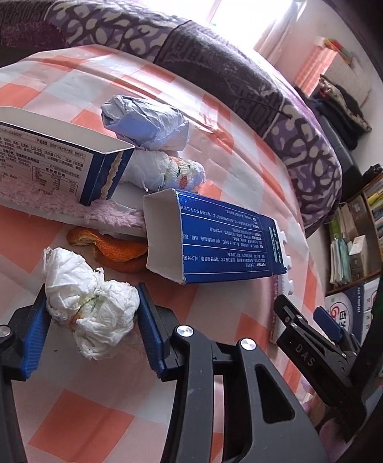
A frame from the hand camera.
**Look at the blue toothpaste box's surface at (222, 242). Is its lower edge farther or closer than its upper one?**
Closer.

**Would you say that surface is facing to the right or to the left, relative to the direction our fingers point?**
Right.

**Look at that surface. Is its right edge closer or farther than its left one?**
Farther.

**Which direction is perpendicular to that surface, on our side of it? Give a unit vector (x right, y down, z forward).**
[0.70, -0.30, -0.65]

